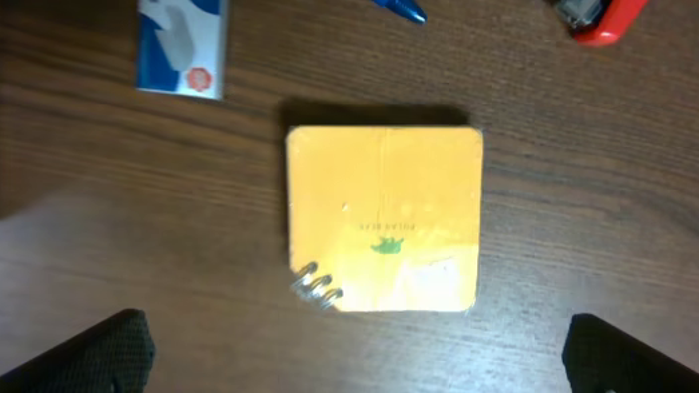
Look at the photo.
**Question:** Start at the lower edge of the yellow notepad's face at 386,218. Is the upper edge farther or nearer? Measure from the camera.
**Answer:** nearer

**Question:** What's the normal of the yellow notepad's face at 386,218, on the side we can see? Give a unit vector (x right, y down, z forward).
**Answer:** [0.04, 0.22, -0.97]

